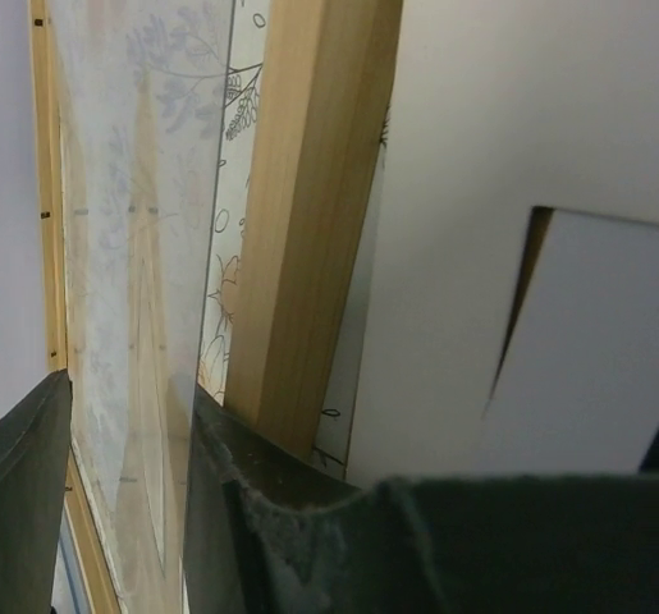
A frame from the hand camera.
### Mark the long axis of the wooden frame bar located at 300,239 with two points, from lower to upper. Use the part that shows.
262,449 and 341,0

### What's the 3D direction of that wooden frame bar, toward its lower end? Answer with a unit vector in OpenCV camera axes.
(-0.18, 0.89, 0.42)

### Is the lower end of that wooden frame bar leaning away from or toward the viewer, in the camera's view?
Away.

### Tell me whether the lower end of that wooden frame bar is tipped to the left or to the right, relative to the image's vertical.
Left.

